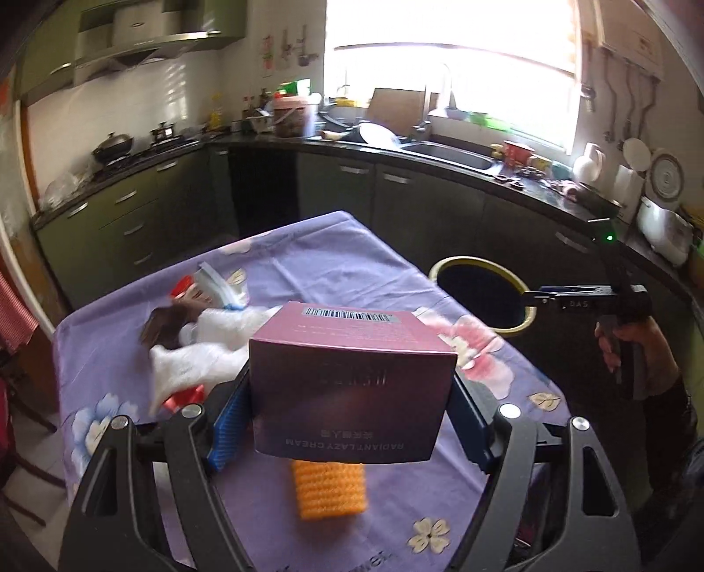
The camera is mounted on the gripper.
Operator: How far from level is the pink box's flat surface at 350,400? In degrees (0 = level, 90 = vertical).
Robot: 56 degrees
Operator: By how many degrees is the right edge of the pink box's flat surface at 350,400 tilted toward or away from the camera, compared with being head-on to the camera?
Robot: 2 degrees away from the camera
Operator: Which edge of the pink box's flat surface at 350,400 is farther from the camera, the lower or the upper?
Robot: The lower edge
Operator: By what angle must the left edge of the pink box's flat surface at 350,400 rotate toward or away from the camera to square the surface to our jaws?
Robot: Turn it 1 degree away from the camera
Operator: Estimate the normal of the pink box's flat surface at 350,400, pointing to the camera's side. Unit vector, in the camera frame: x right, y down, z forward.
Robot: (0.04, 0.09, -1.00)
